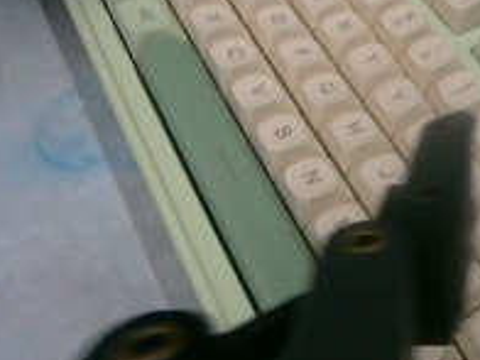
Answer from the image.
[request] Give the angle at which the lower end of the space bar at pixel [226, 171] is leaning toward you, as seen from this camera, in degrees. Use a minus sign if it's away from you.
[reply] 38
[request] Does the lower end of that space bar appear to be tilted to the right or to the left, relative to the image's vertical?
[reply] right
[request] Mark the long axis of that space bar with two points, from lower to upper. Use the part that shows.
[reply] [291, 297] and [157, 35]
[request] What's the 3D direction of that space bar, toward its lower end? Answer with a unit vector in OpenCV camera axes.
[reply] (0.36, 0.74, -0.57)
